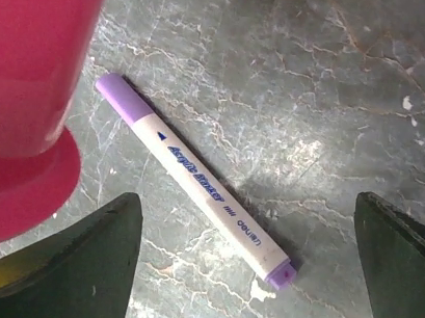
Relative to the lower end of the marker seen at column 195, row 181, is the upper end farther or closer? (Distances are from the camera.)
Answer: Farther.
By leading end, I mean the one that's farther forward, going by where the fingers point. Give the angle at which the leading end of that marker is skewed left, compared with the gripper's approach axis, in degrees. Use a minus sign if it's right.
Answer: 41
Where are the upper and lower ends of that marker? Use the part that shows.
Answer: column 102, row 76 and column 287, row 284
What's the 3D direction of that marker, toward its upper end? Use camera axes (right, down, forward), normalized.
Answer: (-0.62, -0.67, 0.41)
